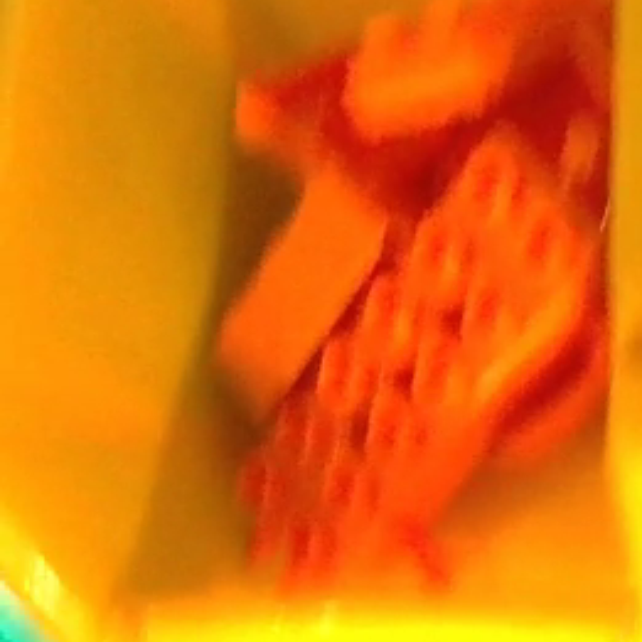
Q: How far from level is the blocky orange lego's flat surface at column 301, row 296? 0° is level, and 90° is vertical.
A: 23 degrees.
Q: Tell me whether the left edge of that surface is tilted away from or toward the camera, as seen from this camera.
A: Away.
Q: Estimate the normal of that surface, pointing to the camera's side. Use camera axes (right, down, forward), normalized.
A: [-0.69, 0.02, -0.73]
